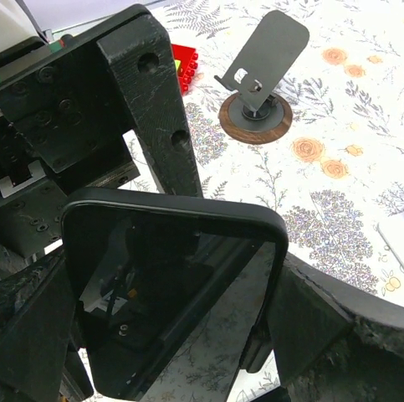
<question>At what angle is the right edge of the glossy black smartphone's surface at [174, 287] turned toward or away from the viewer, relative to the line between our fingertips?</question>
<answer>toward by 5 degrees</answer>
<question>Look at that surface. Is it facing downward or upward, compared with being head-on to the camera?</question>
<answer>down</answer>
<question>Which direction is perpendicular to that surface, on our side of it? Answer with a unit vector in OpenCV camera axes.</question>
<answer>(-0.03, 0.54, -0.84)</answer>
